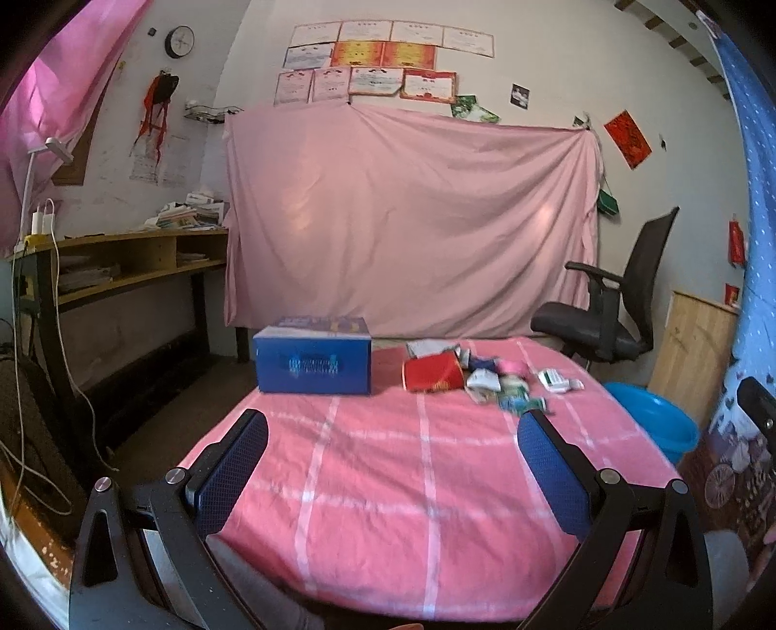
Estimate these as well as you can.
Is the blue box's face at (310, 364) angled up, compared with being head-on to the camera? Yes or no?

no

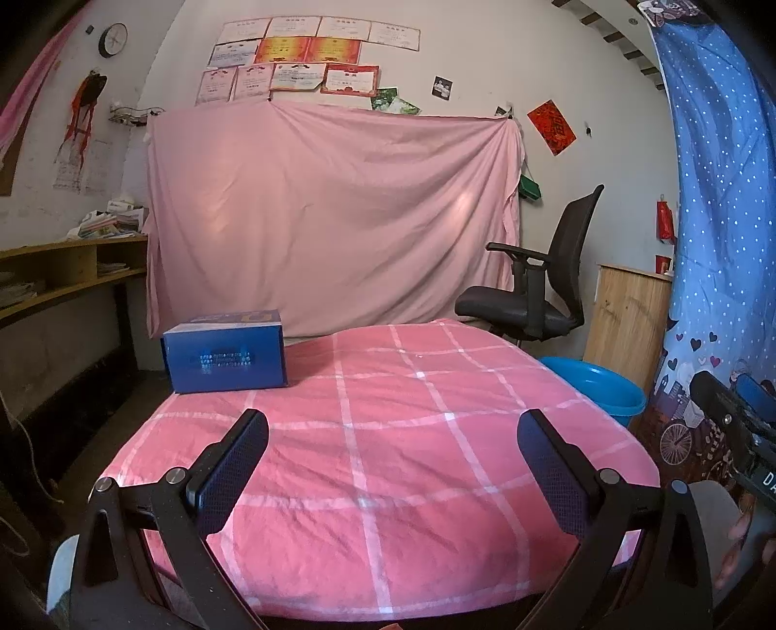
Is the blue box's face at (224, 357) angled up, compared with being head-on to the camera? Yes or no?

no

